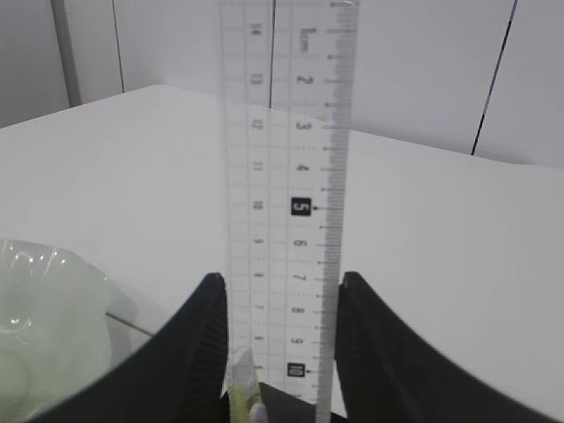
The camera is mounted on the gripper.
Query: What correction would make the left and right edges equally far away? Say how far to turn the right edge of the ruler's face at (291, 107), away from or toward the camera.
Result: Turn it away from the camera by 3°
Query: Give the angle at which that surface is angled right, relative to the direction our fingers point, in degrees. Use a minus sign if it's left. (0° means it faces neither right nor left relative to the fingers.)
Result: -6
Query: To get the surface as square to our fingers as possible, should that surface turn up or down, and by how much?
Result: Turn it down by 8°
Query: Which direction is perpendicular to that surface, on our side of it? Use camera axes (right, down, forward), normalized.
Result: (-0.08, 0.33, -0.94)
